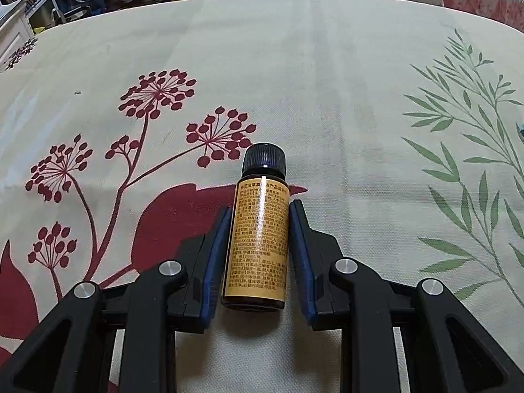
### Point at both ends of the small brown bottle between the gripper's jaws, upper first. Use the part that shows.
<264, 143> and <254, 310>

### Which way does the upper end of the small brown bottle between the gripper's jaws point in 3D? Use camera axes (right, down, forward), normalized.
x=0.05, y=-0.88, z=0.48

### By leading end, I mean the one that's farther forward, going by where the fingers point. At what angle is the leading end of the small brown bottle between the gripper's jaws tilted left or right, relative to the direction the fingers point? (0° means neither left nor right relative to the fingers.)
Right by 4 degrees

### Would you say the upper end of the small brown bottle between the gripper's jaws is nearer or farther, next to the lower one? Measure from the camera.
Farther

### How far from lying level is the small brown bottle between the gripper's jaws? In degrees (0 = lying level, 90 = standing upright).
1 degree

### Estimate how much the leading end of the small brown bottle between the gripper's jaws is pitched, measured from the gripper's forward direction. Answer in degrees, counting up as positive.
35

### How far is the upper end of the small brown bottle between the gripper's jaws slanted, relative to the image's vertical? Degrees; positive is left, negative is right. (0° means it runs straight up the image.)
-4

